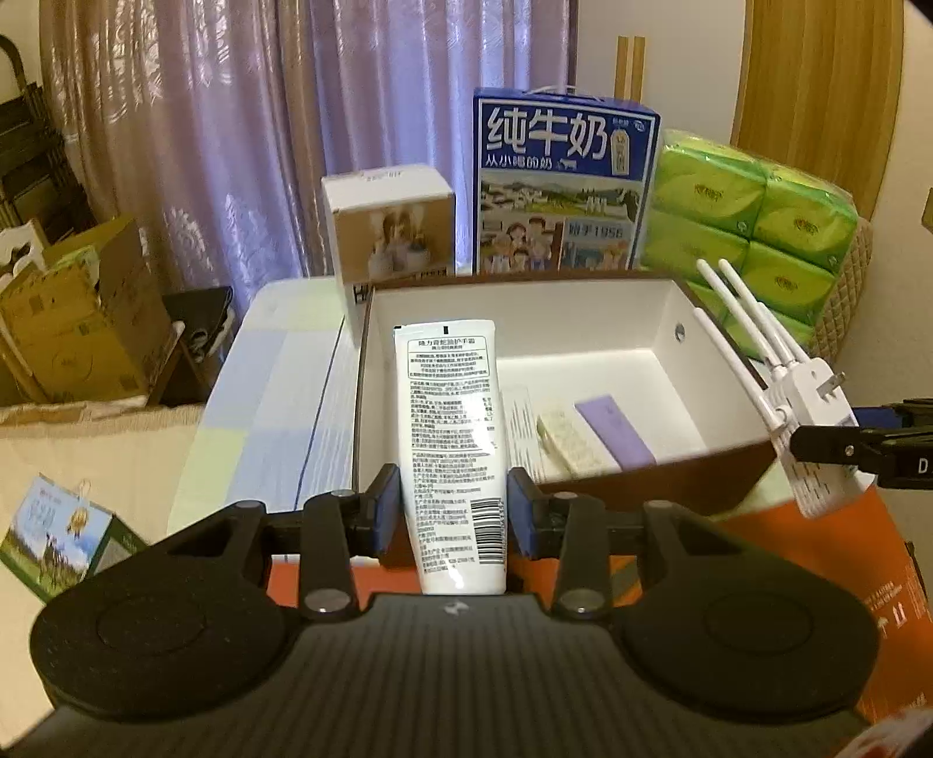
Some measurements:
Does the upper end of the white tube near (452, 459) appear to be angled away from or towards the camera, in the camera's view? away
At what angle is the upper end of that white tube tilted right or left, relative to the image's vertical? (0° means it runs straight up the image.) 4° left
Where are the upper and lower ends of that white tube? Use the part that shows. (443, 321) and (462, 596)
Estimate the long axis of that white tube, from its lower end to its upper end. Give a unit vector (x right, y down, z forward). x=-0.08, y=-0.88, z=0.47
